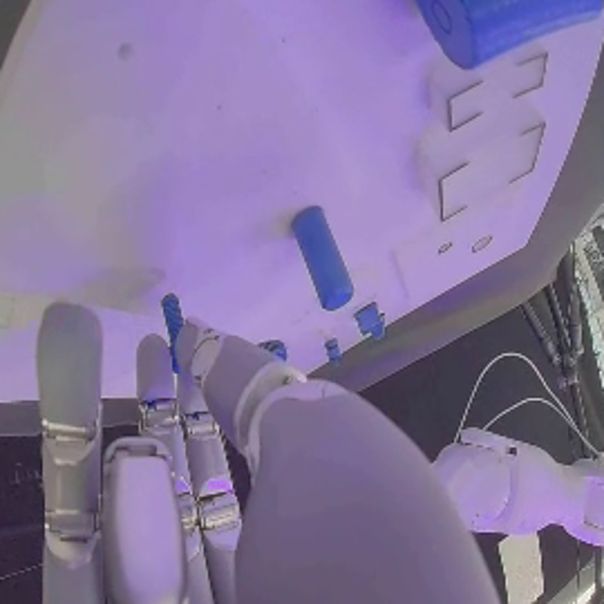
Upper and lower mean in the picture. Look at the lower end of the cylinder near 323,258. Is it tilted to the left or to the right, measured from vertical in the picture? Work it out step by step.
Ends: lower 342,306; upper 302,211
Result: To the right.

